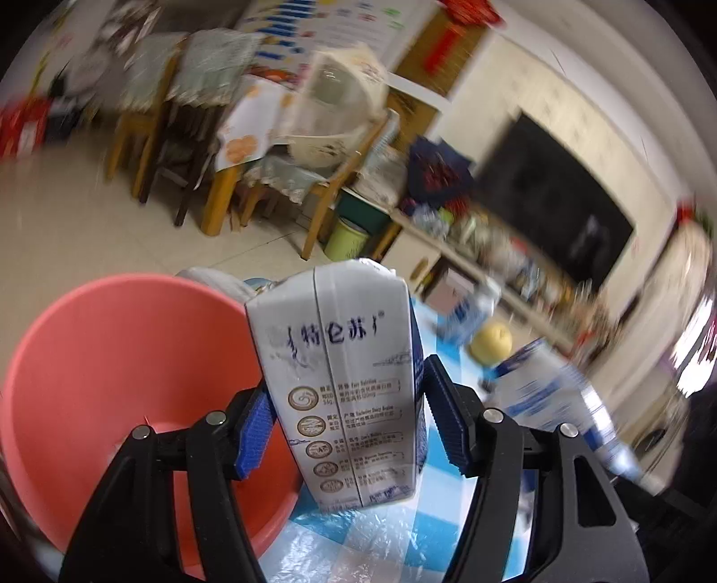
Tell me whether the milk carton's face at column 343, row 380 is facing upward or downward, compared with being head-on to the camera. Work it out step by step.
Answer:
Normal (right, down, forward): [0.09, 0.23, -0.97]
Result: Downward
